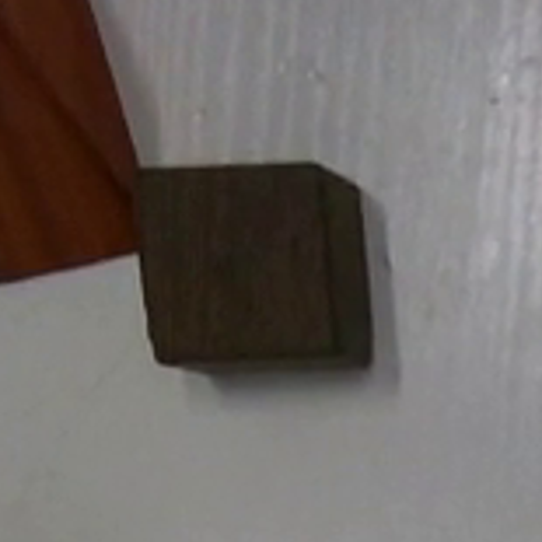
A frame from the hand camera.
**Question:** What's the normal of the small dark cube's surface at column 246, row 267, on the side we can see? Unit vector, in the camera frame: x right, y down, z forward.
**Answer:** (-0.43, -0.14, -0.89)

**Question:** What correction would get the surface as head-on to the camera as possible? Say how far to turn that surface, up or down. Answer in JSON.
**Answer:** {"turn": "down", "degrees": 9}

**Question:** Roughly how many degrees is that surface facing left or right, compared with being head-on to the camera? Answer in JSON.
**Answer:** {"direction": "left", "degrees": 27}

